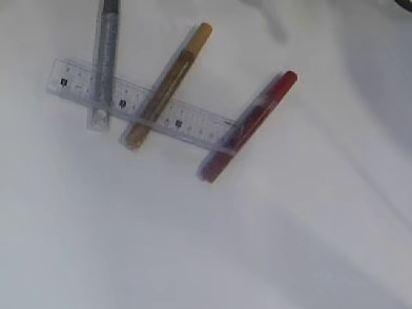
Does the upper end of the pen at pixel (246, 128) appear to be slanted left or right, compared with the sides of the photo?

Right

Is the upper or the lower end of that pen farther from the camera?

Upper

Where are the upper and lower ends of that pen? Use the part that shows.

(292, 71) and (203, 180)

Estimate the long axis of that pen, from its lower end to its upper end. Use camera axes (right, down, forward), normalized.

[0.54, -0.68, 0.49]

